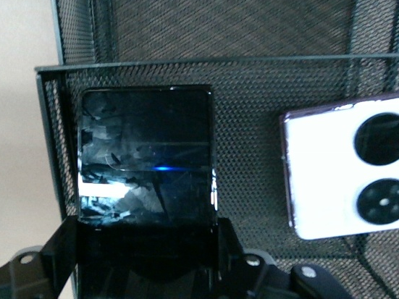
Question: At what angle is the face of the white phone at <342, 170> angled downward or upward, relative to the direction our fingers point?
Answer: Down by 7°

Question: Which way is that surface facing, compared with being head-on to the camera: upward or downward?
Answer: Down

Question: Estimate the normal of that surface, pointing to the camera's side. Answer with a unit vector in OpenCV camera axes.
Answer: (0.03, 0.32, -0.95)

